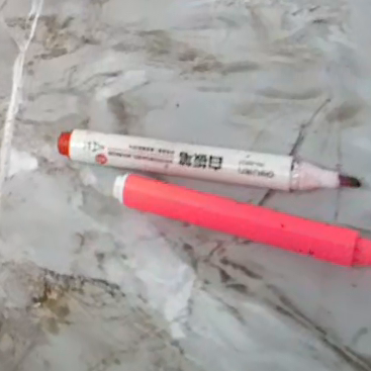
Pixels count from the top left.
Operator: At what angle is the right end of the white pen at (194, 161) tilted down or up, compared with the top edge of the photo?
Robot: down by 8 degrees
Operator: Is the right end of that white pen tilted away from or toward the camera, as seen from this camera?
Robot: toward
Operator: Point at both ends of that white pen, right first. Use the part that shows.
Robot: (361, 184) and (57, 143)
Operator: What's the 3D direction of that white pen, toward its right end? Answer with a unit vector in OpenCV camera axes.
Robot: x=0.98, y=0.13, z=-0.15
